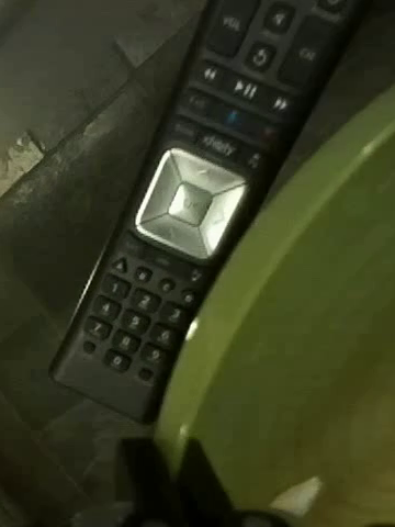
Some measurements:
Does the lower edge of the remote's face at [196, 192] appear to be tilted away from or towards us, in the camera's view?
away from us
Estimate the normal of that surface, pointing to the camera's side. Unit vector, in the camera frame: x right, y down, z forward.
x=-0.12, y=0.25, z=-0.96
